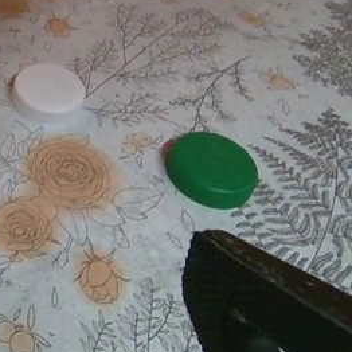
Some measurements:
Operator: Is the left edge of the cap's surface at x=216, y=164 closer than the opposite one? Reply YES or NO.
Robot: YES
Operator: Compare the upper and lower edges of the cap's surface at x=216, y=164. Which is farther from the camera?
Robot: The upper edge.
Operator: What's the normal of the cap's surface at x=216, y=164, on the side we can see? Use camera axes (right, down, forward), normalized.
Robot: [0.27, -0.61, -0.74]
